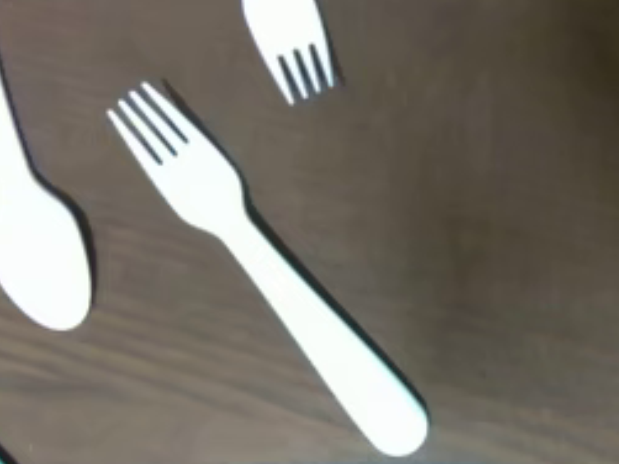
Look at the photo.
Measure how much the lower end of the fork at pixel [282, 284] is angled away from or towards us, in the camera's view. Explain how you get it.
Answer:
Ends: lower [418, 447]; upper [125, 95]
Axis, upper to lower (right, down, forward): x=0.61, y=0.73, z=-0.30
Result: 17 deg towards us
